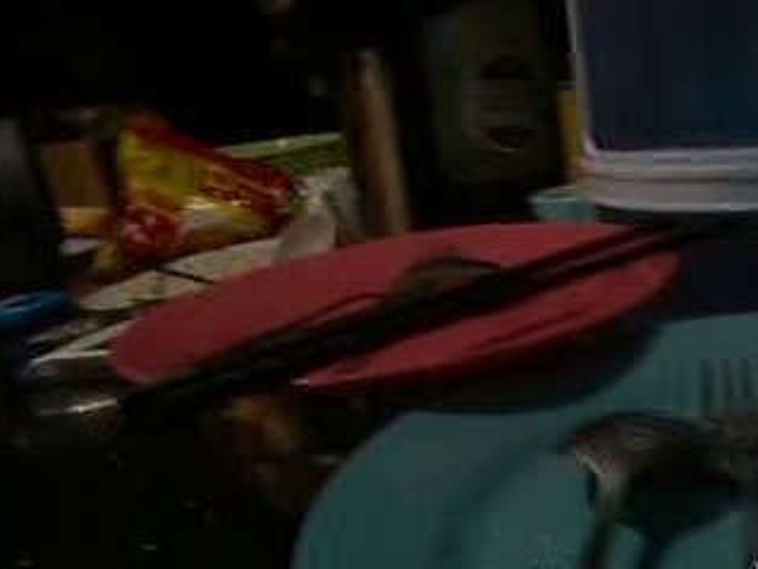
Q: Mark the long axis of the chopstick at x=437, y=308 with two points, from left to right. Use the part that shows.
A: x=123, y=408 and x=735, y=212
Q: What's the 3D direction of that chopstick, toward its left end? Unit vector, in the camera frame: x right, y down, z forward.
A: [-0.81, 0.25, -0.53]
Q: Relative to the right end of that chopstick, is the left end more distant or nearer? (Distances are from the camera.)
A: nearer
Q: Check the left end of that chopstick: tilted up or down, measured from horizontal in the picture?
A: down
